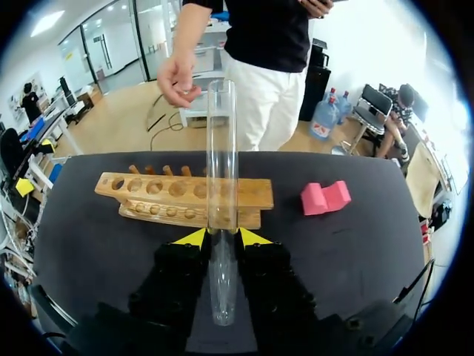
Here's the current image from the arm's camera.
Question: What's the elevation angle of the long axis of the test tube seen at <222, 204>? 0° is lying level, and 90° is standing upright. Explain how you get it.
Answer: Ends: upper <222, 79>; lower <225, 325>
Axis, lower to upper (right, down, forward): x=-0.02, y=-0.99, z=0.11
Up: x=0.05, y=-0.57, z=-0.82
Result: 29 degrees.

